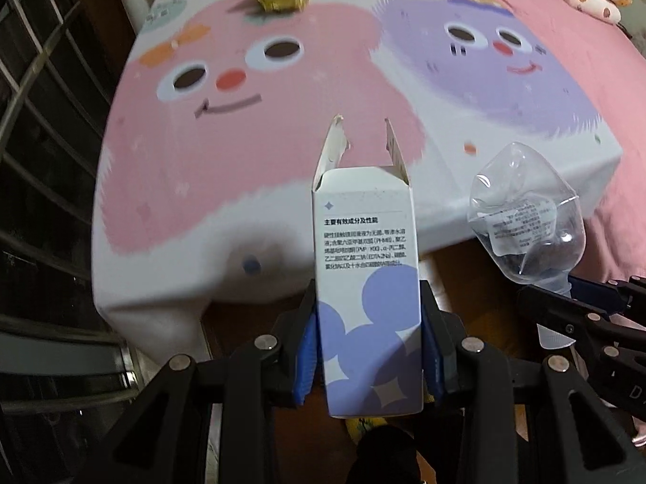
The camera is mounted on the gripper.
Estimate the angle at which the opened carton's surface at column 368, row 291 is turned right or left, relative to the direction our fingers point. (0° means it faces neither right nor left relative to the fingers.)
0°
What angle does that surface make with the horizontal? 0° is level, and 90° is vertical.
11°
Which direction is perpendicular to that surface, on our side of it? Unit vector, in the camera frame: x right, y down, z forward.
(-0.13, -0.13, -0.98)
